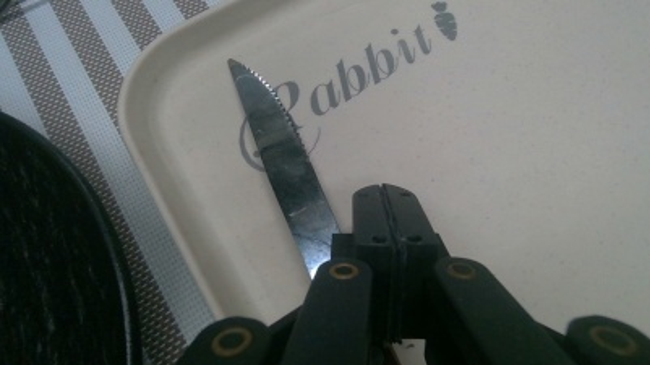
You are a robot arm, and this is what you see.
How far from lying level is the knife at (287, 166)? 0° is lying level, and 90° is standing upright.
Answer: 2°
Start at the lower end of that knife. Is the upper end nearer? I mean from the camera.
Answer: no
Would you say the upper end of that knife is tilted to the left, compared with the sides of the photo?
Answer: yes
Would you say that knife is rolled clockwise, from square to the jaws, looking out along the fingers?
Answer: no
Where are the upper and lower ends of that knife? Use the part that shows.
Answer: (239, 57) and (332, 268)
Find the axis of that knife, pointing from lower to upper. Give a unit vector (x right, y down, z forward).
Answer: (-0.40, -0.83, 0.39)
